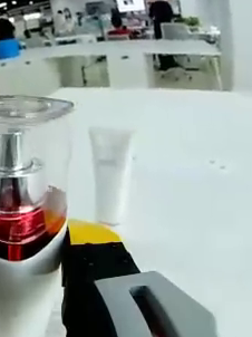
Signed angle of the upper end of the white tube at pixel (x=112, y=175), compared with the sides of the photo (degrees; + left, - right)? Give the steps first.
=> Ends: upper (x=112, y=126); lower (x=109, y=224)
Result: -2
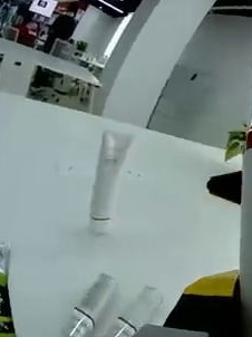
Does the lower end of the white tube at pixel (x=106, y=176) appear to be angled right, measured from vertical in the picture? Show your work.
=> Ends: lower (x=98, y=223); upper (x=119, y=130)
Result: No
